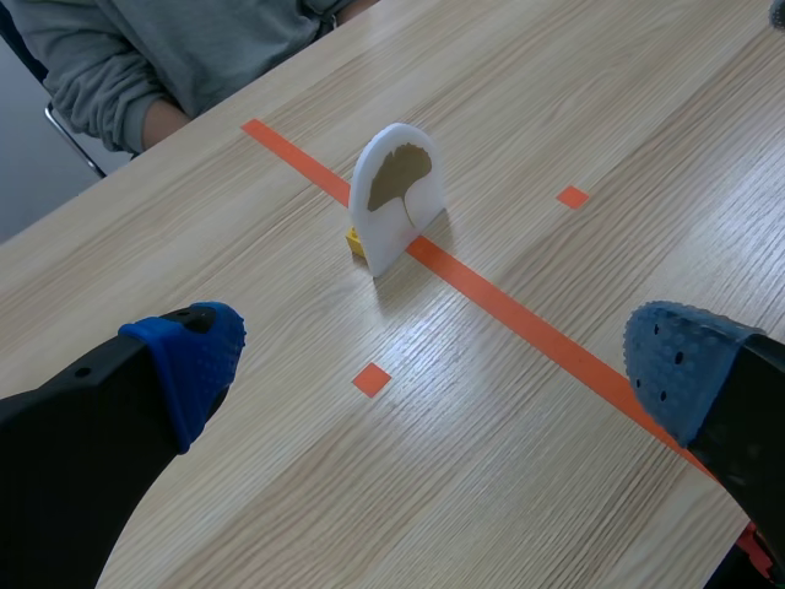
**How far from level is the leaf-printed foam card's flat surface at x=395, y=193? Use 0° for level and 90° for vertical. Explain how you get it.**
Normal (right, down, forward): [0.72, 0.47, -0.52]
Up: [-0.19, -0.50, -0.85]
Result: 86°

